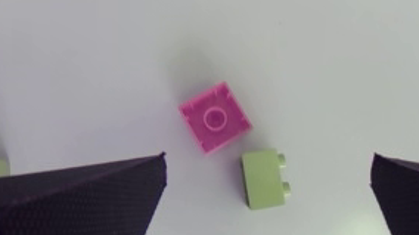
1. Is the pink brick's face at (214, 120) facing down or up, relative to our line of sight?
Up
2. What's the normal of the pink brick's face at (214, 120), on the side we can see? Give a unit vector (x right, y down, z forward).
x=-0.12, y=-0.24, z=-0.96
